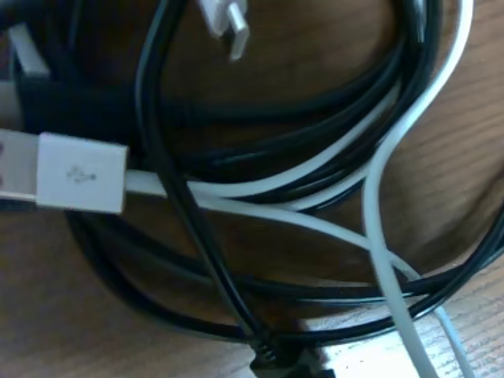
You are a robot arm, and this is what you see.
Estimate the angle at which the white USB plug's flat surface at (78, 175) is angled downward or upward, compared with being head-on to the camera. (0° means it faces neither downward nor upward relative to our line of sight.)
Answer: down by 8 degrees
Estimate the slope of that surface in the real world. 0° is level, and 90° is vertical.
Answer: 10 degrees
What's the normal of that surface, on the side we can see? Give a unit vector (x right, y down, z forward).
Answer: [0.06, 0.14, -0.99]
